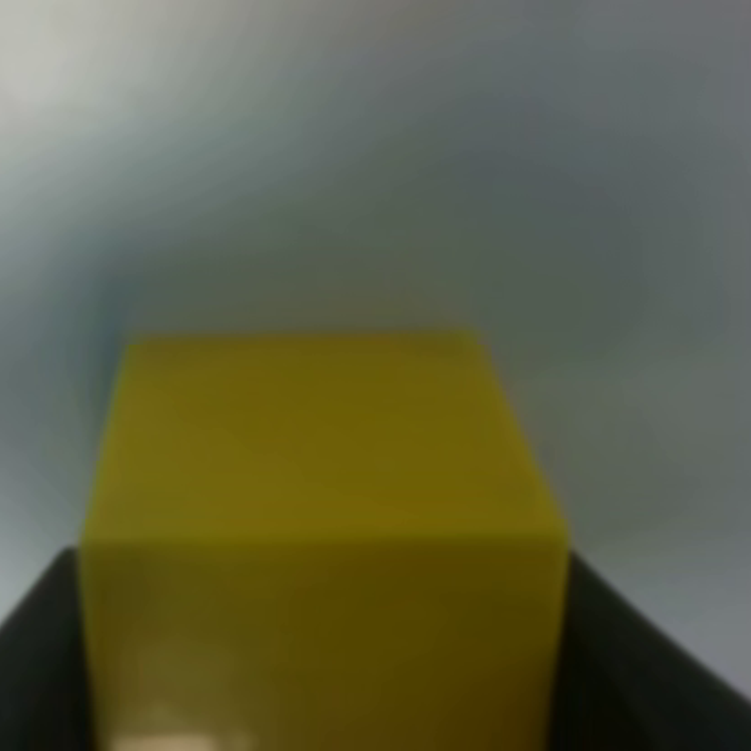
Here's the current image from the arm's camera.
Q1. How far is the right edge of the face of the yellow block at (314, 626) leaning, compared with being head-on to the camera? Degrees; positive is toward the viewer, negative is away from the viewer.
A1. -6

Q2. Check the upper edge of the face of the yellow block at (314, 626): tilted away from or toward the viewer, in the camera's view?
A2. Toward.

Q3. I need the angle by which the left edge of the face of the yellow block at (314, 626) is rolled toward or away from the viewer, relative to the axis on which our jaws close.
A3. 2° toward.

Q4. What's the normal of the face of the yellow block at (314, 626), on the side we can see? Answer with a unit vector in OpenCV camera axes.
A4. [0.14, 0.35, -0.93]

